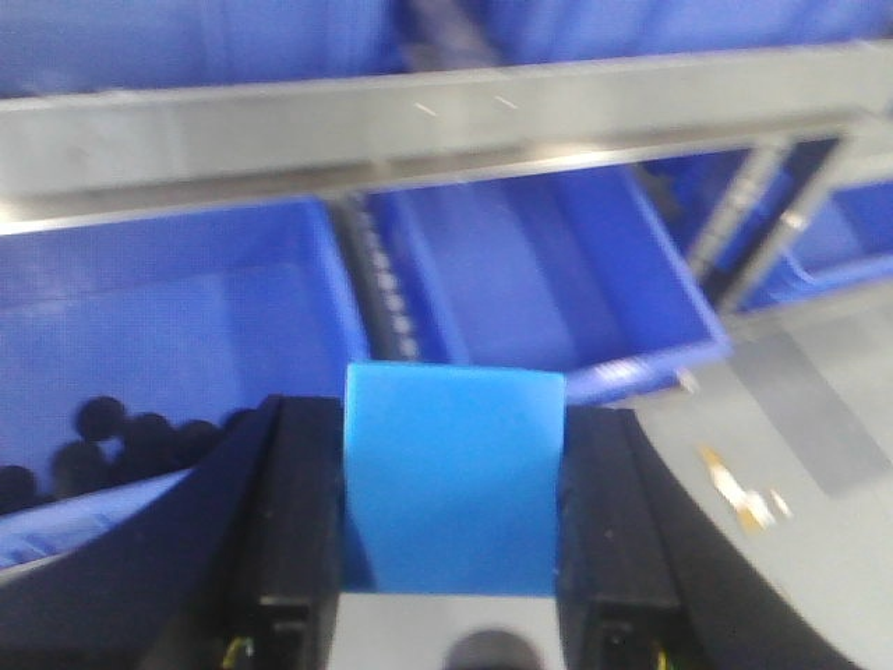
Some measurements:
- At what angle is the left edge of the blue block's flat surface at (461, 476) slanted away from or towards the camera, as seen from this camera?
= towards by 6°
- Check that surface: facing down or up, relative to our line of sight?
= down
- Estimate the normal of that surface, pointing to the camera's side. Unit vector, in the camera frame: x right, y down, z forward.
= (0.07, 0.12, -0.99)
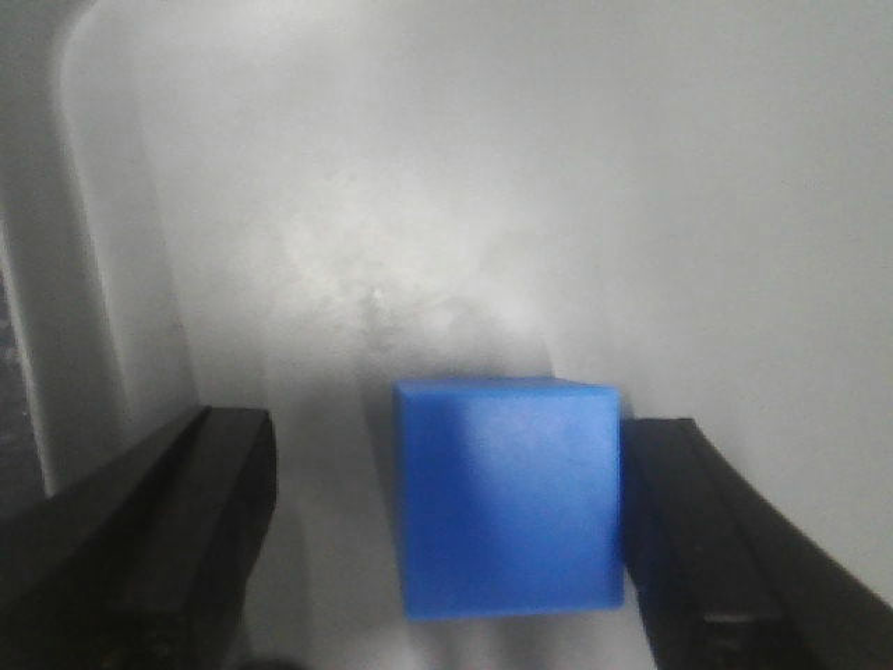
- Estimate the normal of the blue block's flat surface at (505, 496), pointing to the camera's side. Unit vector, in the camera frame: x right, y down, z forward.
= (0.08, -0.02, -1.00)
